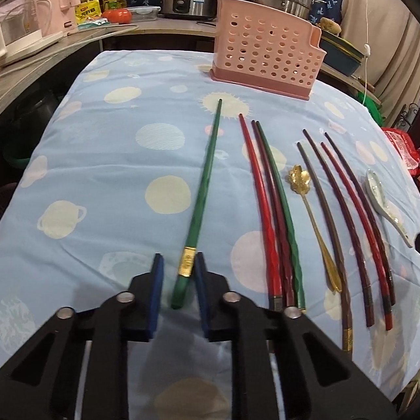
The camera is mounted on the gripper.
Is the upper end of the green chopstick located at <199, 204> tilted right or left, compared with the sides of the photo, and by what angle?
12 degrees right
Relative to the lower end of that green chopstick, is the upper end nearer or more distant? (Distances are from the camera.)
more distant
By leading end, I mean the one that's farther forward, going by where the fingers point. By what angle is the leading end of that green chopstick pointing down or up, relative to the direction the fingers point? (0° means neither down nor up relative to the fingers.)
43 degrees up
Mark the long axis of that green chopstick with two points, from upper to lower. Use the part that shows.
<220, 98> and <175, 309>
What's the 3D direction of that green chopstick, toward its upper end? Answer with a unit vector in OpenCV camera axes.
(0.15, -0.84, 0.52)
